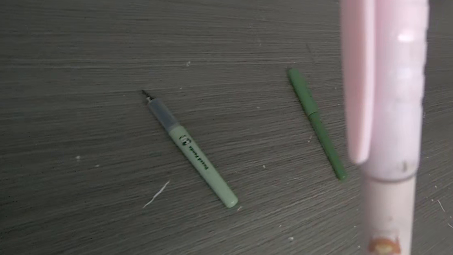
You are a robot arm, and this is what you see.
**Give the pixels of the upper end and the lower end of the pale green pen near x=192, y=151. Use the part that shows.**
x=143, y=90 and x=234, y=205

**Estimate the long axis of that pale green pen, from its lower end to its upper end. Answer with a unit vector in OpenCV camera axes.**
(-0.56, -0.76, 0.33)

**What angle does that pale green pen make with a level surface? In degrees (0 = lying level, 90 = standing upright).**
1°

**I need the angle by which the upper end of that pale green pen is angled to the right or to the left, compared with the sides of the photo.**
38° to the left

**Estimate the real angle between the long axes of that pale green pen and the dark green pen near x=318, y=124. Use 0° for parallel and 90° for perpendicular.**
15°

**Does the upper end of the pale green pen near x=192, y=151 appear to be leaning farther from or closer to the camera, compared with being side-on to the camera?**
farther from the camera

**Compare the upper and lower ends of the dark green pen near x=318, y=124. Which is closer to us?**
the lower end

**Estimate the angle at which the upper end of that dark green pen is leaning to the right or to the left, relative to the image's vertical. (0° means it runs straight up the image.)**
25° to the left

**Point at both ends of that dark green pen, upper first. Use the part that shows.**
x=291, y=68 and x=343, y=179

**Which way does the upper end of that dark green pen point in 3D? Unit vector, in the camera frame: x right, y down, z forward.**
(-0.33, -0.87, 0.37)

